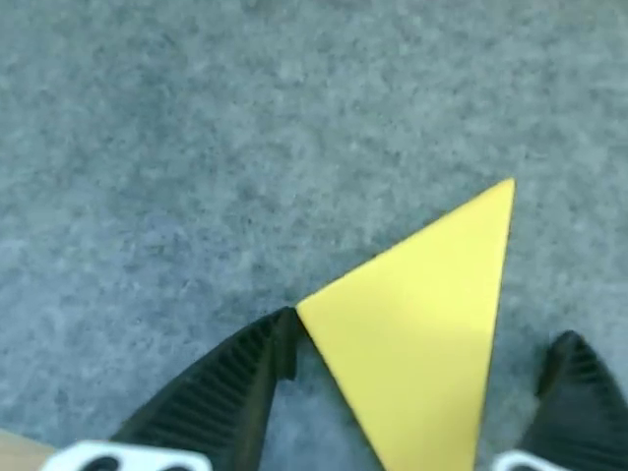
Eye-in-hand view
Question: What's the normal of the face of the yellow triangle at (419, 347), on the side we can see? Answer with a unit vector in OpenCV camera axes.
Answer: x=-0.10, y=-0.24, z=-0.97

